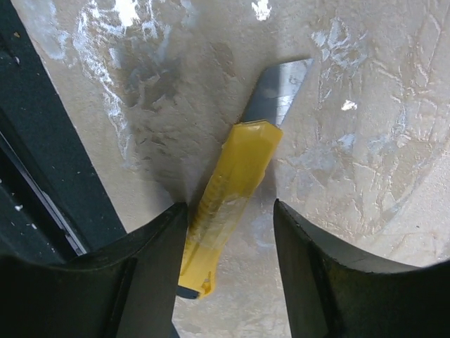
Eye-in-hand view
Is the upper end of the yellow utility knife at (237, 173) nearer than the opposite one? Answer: yes
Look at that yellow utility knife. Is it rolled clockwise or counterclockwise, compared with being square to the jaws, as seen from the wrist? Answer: clockwise
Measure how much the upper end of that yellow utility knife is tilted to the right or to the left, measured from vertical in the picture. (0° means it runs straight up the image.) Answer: to the right by 24°
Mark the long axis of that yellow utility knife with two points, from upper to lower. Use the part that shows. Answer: (291, 50) and (183, 296)
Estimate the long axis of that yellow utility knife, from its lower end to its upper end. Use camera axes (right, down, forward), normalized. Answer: [0.36, -0.86, -0.37]
